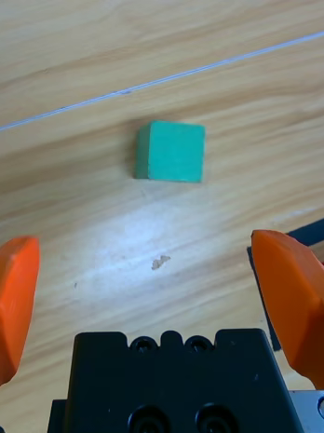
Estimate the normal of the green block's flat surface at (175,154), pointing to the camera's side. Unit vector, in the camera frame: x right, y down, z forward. (0.29, 0.08, -0.95)
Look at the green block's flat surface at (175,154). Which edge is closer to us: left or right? The left edge.
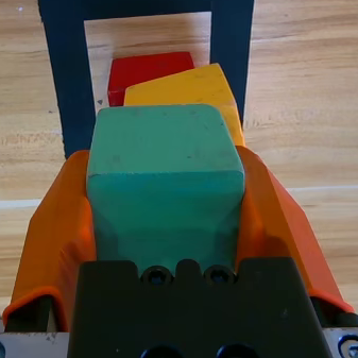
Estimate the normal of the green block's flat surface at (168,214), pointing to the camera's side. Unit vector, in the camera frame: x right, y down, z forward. (0.09, 0.54, -0.84)
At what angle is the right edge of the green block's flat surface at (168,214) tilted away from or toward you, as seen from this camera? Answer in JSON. {"direction": "away", "degrees": 5}
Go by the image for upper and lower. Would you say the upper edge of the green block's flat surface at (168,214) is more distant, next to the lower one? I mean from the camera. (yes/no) No.
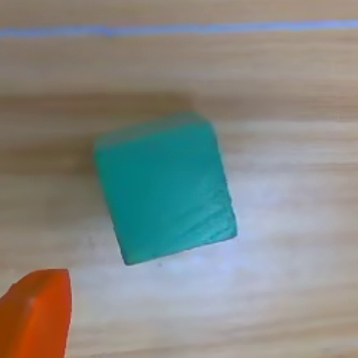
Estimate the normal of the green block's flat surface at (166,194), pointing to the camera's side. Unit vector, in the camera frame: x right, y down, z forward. (0.12, 0.18, -0.98)
